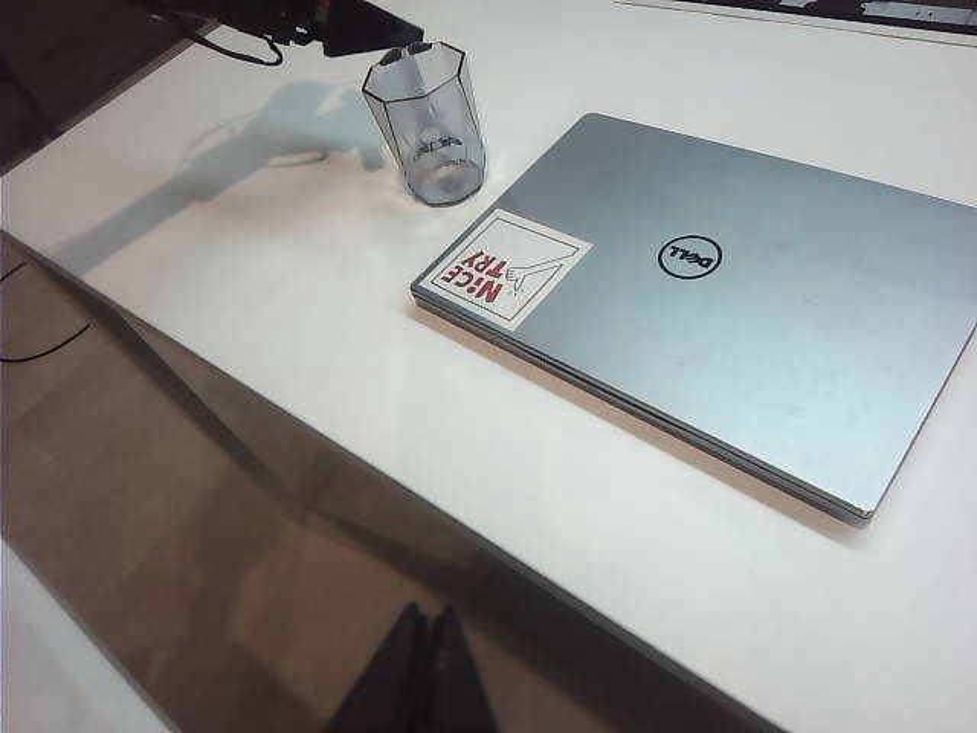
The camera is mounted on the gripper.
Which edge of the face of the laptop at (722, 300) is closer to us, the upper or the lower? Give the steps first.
Normal (right, down, forward): [-0.23, -0.60, -0.77]
Result: the lower edge
